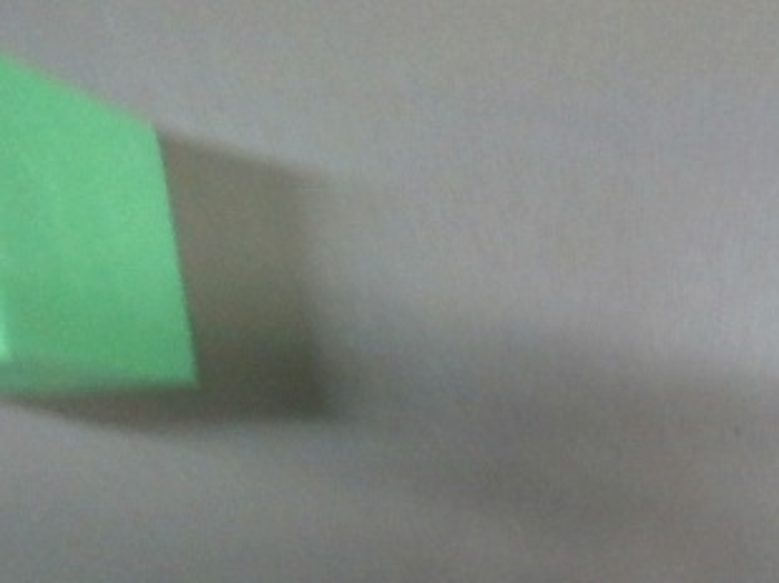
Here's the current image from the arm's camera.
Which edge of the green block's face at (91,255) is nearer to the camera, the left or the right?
the left edge
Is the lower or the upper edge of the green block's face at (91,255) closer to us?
the lower edge
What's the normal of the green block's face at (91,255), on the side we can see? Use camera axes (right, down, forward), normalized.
[0.90, -0.12, -0.42]
